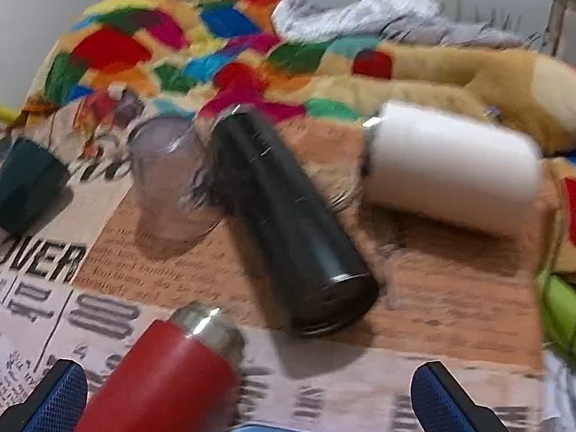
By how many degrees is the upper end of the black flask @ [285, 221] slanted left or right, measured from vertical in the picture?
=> left by 32 deg
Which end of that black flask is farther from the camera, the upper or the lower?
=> upper
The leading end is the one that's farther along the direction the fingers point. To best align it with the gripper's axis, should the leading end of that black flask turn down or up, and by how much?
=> turn it down by 33 deg
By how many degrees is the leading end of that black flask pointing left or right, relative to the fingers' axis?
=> left by 23 deg
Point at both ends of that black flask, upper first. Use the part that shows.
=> [219, 117] and [348, 327]
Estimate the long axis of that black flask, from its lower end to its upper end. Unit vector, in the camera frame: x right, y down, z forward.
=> x=-0.40, y=-0.63, z=0.66
